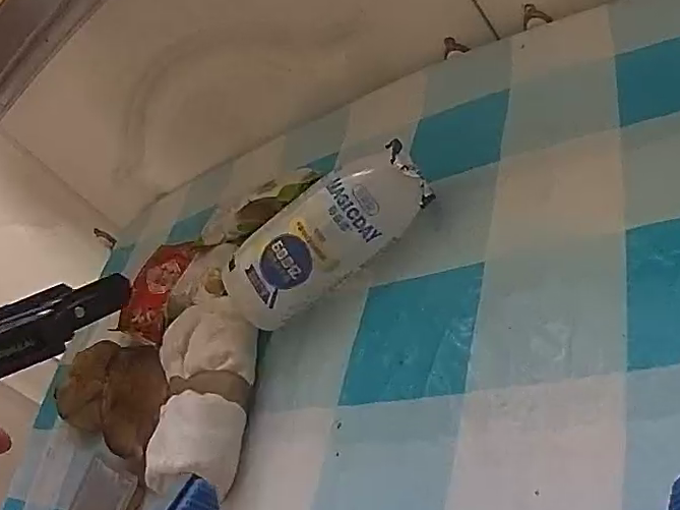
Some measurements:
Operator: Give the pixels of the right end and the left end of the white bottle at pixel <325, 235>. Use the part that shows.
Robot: <415, 161> and <237, 311>
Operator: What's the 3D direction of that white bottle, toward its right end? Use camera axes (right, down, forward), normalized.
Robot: [0.76, -0.63, -0.17]
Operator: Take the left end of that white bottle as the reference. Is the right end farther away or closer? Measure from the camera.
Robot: Closer.
